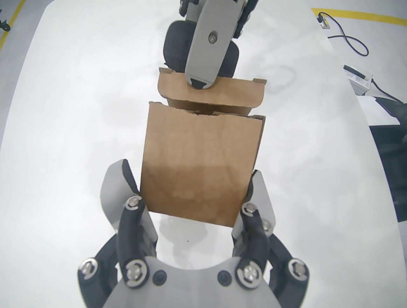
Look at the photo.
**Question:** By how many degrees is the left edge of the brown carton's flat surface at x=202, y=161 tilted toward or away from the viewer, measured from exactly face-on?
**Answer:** 0°

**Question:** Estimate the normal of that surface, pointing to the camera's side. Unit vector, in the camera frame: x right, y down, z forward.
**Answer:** (0.02, -0.02, -1.00)

